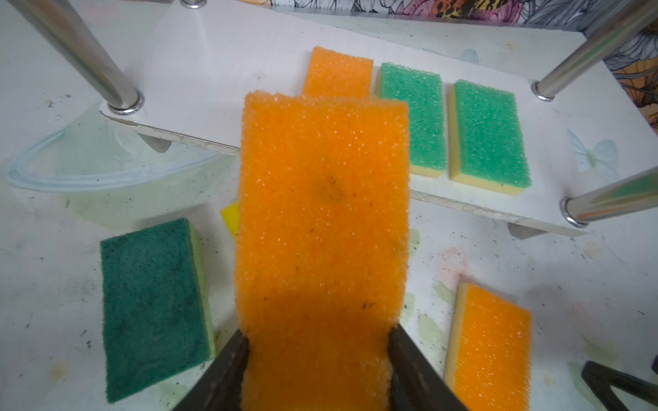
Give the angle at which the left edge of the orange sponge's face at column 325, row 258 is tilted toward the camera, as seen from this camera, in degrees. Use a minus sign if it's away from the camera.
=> 3
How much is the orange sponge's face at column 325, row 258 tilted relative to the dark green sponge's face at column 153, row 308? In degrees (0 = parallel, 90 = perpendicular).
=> 17 deg.
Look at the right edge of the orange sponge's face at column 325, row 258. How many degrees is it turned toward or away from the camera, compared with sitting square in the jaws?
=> 2 deg away.
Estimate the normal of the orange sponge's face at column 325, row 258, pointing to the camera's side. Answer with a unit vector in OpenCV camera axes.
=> [0.07, -0.11, -0.99]
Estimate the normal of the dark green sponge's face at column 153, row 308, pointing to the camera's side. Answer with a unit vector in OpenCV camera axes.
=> [0.16, -0.38, -0.91]
